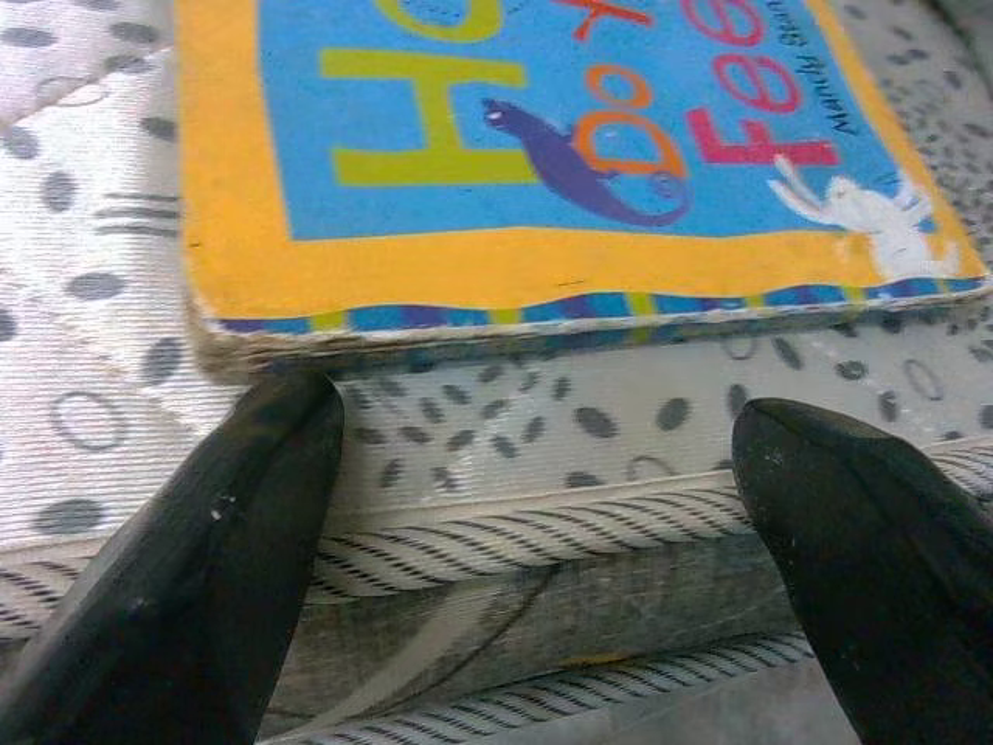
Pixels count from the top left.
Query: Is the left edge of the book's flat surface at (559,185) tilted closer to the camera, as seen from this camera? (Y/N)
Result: Y
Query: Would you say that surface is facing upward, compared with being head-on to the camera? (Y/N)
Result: Y
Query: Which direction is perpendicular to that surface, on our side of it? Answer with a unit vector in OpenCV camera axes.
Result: (0.29, -0.40, -0.87)
